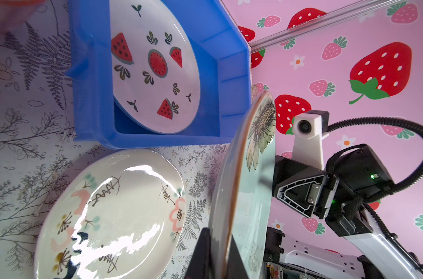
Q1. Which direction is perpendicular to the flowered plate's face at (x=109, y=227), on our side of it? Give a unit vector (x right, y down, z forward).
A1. x=0.90, y=-0.06, z=-0.44

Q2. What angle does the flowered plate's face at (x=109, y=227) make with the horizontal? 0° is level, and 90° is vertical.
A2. 7 deg

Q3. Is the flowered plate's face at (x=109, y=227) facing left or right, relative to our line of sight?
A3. Right

